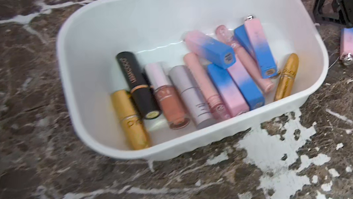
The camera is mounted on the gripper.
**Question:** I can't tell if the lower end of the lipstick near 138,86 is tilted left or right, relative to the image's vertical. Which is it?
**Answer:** right

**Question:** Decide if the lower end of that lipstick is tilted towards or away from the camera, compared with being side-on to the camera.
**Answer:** towards

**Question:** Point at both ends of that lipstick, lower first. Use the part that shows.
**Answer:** 152,119 and 123,51

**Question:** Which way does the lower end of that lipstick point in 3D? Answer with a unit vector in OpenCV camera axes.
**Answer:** (0.32, 0.81, -0.49)

